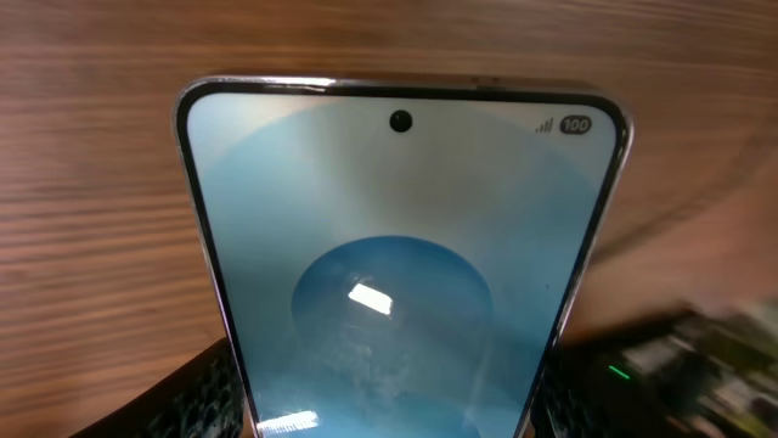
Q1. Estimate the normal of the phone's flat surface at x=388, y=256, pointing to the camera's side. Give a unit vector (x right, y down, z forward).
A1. [0.01, 0.45, -0.89]

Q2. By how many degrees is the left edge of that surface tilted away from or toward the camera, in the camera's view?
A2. 1 deg toward the camera.

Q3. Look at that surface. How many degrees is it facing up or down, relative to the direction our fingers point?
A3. 1 deg down.

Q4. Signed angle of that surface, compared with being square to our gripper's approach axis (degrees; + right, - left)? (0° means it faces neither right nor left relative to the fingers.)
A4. 1

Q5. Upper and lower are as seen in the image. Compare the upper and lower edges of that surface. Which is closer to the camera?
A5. The upper edge.

